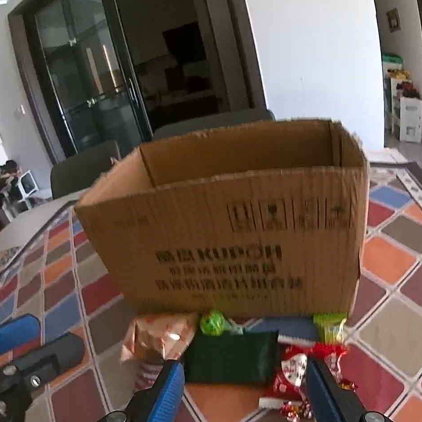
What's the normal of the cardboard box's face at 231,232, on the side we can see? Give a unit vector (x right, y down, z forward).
[-0.23, 0.54, -0.81]

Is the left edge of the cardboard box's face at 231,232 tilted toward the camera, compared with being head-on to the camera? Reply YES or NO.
NO

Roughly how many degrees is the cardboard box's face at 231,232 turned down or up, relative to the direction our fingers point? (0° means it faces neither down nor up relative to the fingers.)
Down by 35°.

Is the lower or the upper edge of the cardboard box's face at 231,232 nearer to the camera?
Upper.

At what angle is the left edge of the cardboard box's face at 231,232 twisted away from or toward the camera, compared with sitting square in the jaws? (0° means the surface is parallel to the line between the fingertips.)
Away by 8°.

